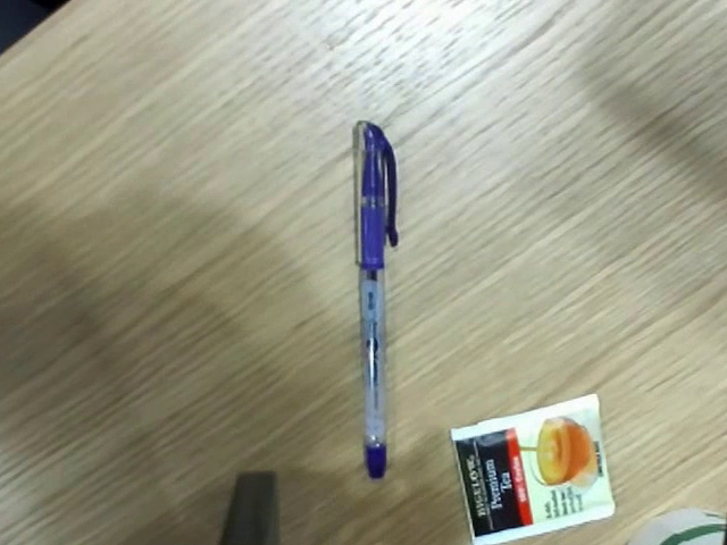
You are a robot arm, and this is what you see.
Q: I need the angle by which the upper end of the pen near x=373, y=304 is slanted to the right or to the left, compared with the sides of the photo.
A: 0 degrees
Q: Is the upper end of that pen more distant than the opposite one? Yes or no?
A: no
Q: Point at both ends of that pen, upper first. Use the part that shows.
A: x=373, y=121 and x=374, y=478
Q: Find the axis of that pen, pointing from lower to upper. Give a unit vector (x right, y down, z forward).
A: [-0.01, -0.99, -0.10]
